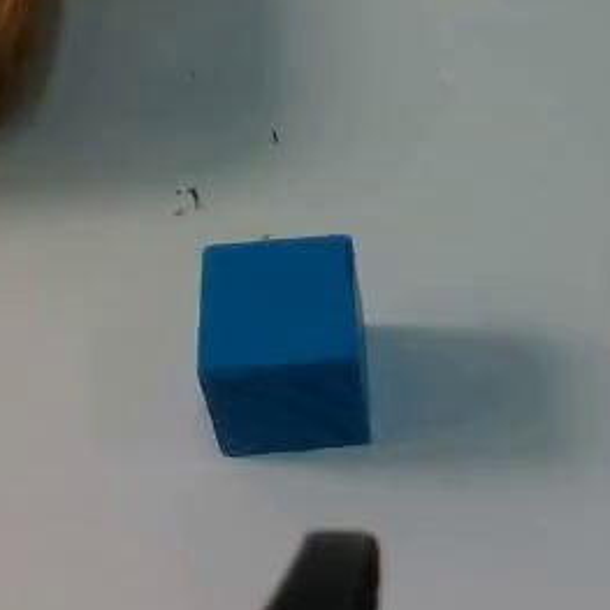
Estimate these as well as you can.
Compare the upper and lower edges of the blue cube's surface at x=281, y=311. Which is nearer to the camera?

The lower edge.

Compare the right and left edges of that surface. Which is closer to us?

The right edge.

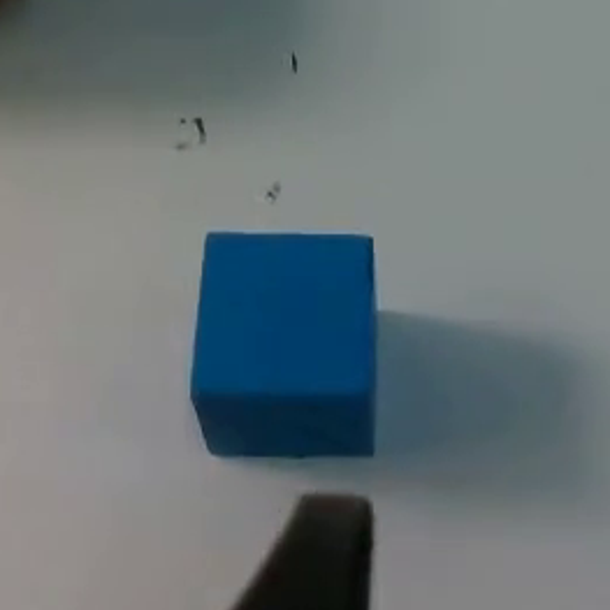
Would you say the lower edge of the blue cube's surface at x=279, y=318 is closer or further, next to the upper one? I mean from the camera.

Closer.

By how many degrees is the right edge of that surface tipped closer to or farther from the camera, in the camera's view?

7° closer to the camera.

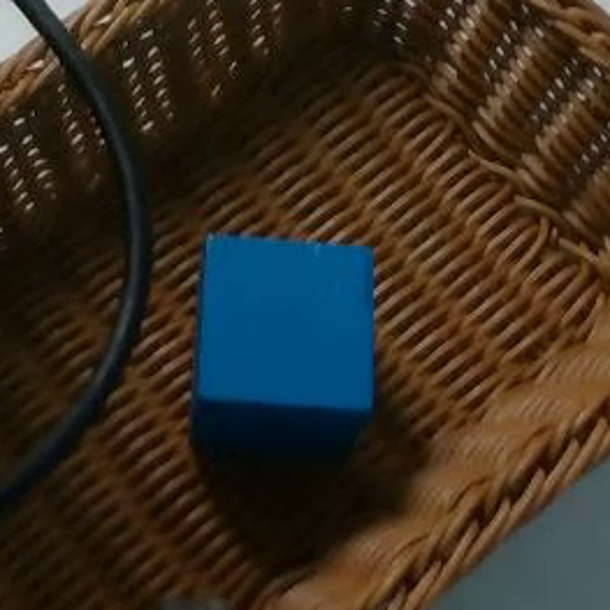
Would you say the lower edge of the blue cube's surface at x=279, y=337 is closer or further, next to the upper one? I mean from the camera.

Closer.

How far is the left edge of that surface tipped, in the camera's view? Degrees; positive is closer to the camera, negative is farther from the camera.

7

